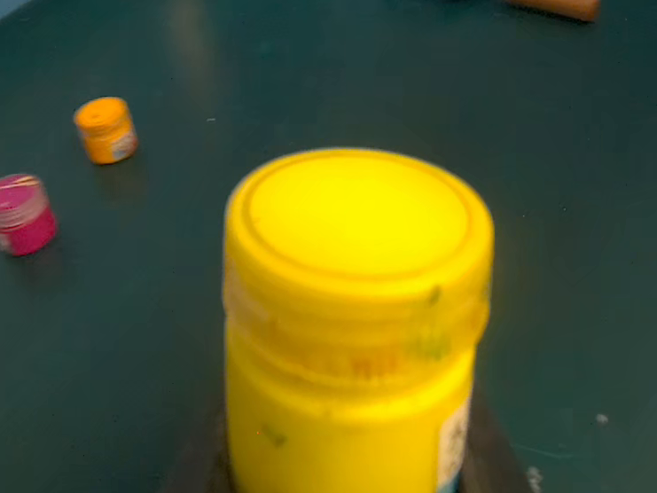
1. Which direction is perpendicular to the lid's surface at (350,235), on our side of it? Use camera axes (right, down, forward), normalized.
x=0.01, y=-0.74, z=-0.67
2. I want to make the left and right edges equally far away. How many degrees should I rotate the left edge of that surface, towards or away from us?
Turn it 2° away from us.
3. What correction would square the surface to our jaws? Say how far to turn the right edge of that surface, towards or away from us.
Turn it 1° towards us.
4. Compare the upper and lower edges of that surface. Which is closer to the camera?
Lower.
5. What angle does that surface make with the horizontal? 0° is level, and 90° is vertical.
9°.
